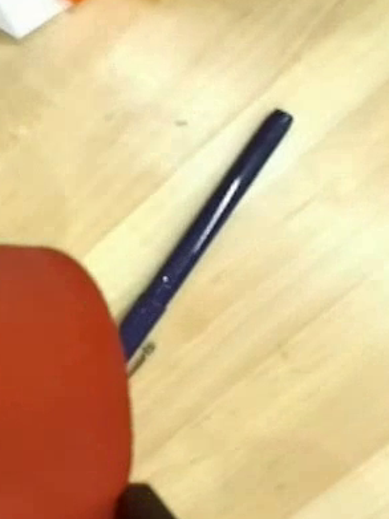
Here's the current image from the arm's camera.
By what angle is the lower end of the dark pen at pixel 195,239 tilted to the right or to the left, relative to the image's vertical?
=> 35 degrees to the left
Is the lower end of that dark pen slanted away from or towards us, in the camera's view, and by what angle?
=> 6 degrees towards us
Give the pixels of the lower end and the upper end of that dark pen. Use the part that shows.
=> 115,355 and 284,111
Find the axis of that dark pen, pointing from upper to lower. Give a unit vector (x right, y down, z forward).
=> (-0.54, 0.84, -0.09)
